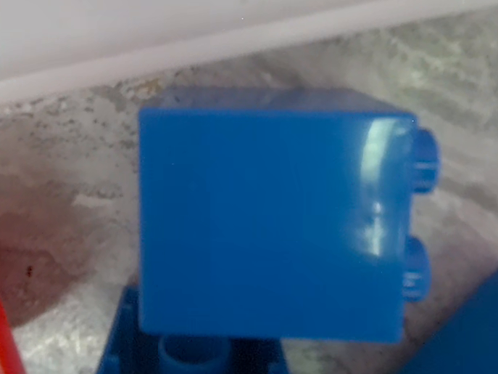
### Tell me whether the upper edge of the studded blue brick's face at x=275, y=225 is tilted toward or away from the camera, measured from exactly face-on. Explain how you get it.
Normal (right, down, forward): x=0.05, y=0.27, z=-0.96
Result: Toward the camera.

